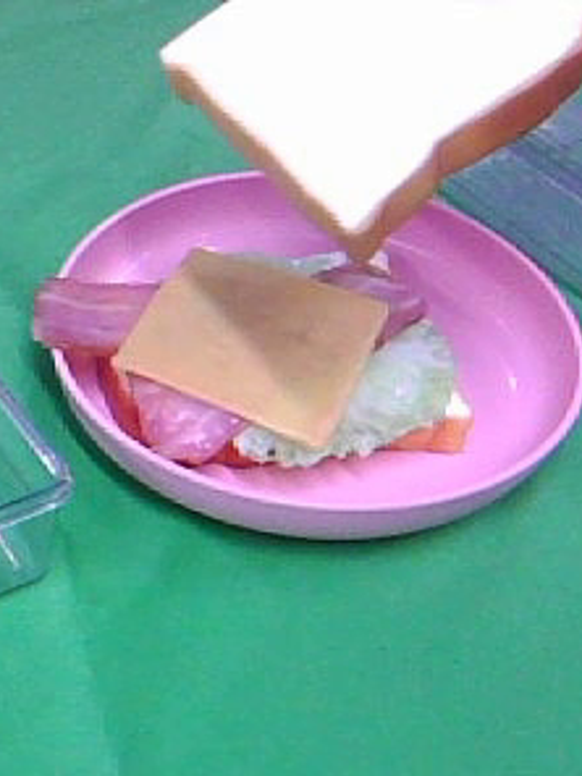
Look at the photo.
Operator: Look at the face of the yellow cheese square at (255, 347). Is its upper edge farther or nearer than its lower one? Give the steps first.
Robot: Normal (right, down, forward): [0.13, -0.59, -0.79]
Result: farther
